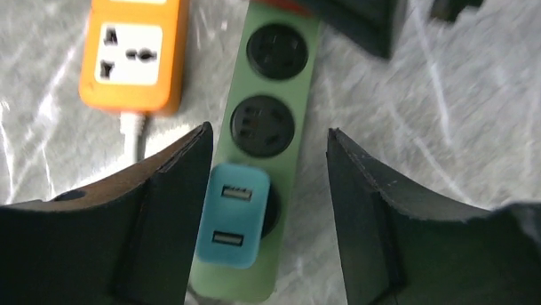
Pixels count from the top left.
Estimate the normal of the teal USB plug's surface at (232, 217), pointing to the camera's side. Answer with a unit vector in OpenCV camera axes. (0.07, -0.05, -1.00)
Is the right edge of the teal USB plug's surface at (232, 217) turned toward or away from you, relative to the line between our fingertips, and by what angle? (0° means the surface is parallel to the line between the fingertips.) away by 7 deg
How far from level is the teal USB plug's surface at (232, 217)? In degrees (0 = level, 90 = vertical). 2 deg
